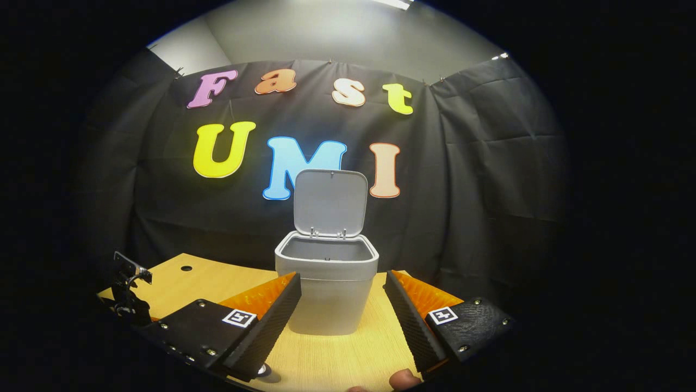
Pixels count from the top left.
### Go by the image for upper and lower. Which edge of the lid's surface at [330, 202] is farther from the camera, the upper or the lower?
the lower edge

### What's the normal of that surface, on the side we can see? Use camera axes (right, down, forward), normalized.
[0.22, 0.16, -0.96]

